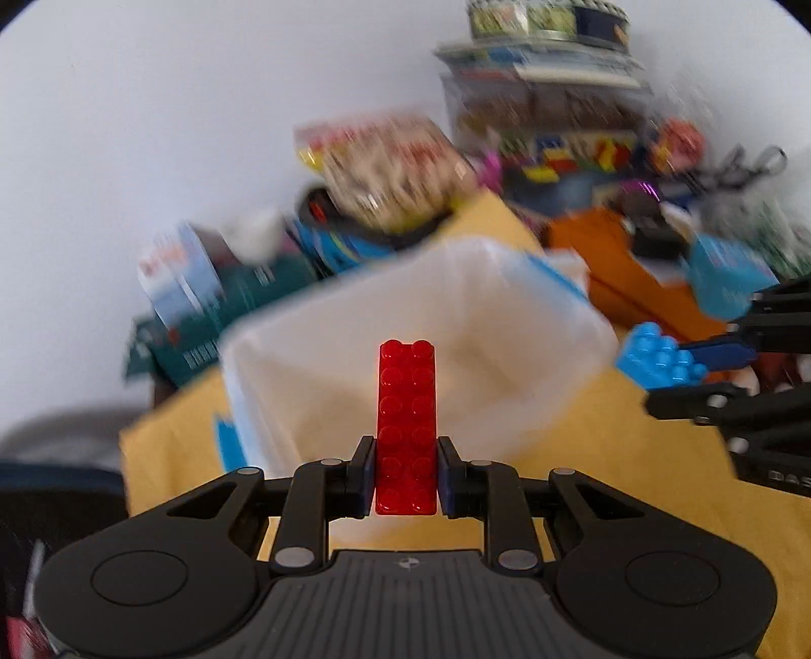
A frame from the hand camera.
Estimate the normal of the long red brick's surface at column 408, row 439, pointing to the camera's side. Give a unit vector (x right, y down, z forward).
x=-0.03, y=-0.55, z=-0.83
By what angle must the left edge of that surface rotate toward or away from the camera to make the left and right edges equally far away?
turn it 1 deg toward the camera
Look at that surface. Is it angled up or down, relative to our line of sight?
up
